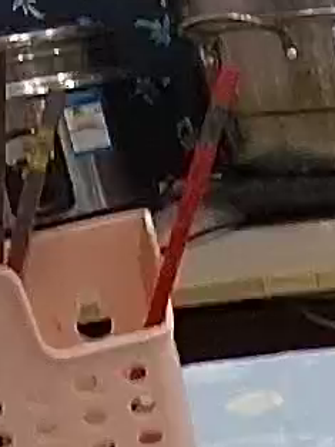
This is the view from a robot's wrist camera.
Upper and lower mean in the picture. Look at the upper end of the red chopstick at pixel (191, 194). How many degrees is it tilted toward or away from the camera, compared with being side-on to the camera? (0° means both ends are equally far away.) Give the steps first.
Ends: upper (232, 63); lower (151, 328)
Axis, lower to upper (right, down, forward): [0.28, -0.95, 0.14]
Result: away from the camera by 11°
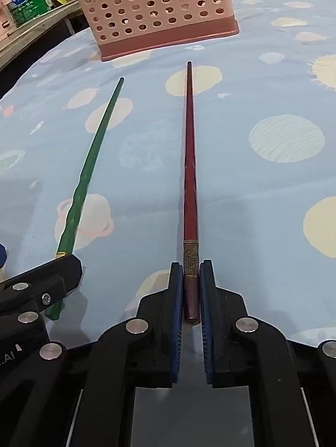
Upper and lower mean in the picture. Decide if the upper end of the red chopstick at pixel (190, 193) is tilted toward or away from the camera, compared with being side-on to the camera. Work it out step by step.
Ends: upper (189, 61); lower (191, 325)
Axis, lower to upper (right, down, forward): [0.04, -0.83, 0.55]
Result: away from the camera
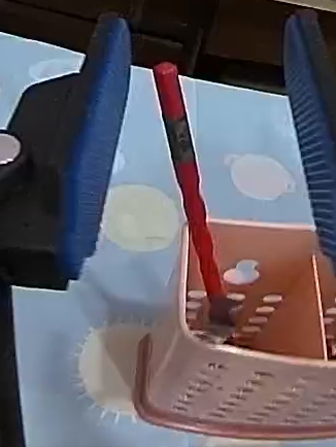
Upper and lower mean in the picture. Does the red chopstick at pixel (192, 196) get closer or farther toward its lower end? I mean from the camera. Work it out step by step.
Ends: lower (223, 326); upper (163, 62)
Axis, upper to lower (right, down, forward): [0.18, 0.76, 0.63]
Result: farther
